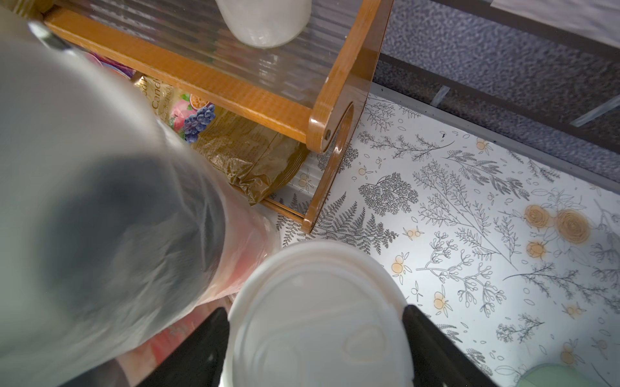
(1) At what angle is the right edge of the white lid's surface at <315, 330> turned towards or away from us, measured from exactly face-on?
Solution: towards by 6°
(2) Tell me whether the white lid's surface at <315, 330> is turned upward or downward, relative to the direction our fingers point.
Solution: up
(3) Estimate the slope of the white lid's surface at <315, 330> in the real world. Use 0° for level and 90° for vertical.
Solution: 4°
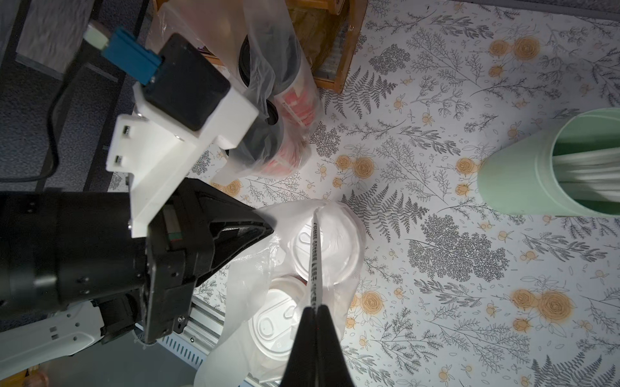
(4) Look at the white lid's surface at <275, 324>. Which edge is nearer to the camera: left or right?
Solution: right
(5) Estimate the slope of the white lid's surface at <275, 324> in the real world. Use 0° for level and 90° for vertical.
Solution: 4°
